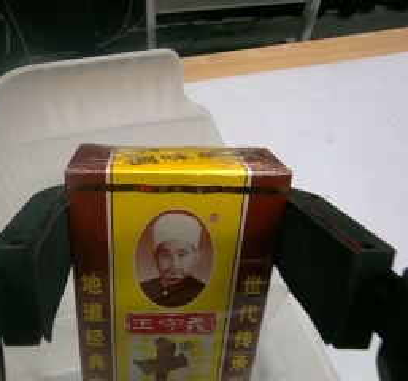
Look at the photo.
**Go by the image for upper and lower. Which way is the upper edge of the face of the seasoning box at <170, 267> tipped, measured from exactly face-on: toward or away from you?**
toward

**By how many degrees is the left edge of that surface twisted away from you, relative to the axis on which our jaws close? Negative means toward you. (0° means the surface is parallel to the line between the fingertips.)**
0

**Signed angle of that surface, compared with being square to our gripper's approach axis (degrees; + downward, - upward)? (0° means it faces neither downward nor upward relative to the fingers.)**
2

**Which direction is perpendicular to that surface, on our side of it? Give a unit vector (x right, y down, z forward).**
(0.16, 0.33, -0.93)

